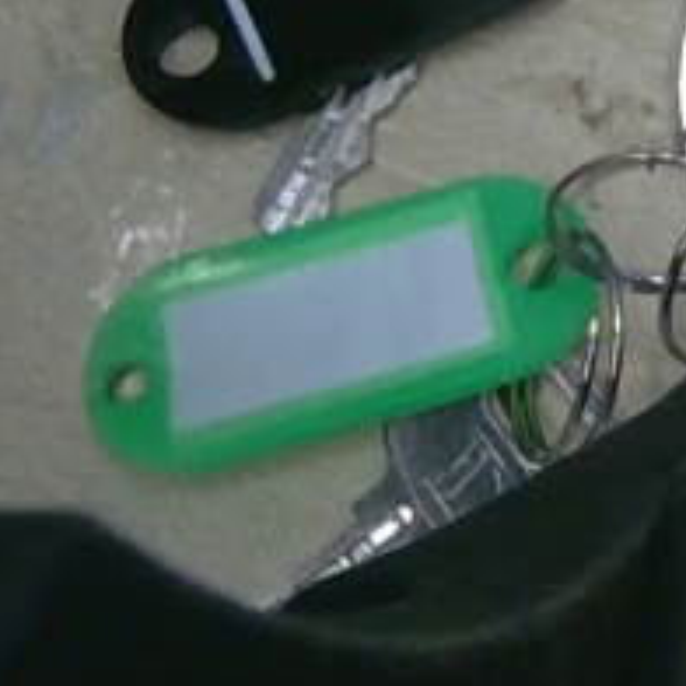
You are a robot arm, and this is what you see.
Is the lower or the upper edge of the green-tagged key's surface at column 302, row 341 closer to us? lower
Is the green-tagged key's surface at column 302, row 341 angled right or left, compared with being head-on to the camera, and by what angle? 14 degrees left
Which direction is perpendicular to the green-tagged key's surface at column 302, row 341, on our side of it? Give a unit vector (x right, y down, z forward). [-0.21, -0.17, -0.96]
